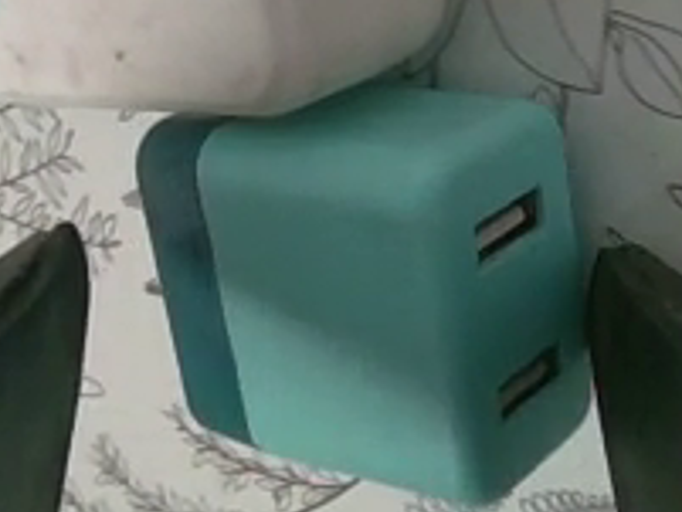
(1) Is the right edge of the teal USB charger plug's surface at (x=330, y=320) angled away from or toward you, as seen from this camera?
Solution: Toward.
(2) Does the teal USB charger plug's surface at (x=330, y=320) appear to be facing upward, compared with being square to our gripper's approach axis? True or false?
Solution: True.
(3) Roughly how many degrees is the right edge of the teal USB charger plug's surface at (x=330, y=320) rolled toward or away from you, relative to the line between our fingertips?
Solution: Toward by 36°.
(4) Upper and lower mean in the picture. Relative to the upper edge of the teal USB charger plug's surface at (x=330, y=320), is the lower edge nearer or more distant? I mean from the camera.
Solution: More distant.
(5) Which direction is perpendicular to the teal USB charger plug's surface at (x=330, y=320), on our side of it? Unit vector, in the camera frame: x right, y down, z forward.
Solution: (-0.59, 0.38, -0.71)
